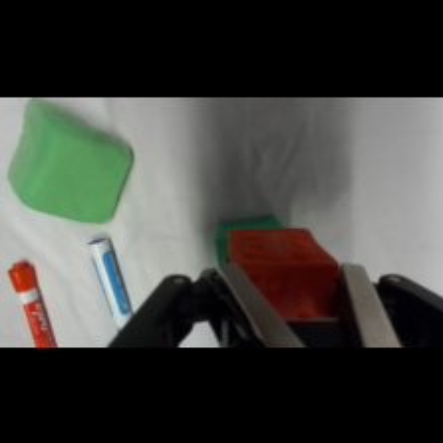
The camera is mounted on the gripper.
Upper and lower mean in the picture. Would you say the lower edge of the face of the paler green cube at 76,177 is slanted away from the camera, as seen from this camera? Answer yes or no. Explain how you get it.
Normal (right, down, forward): x=0.51, y=0.50, z=-0.71
Result: yes
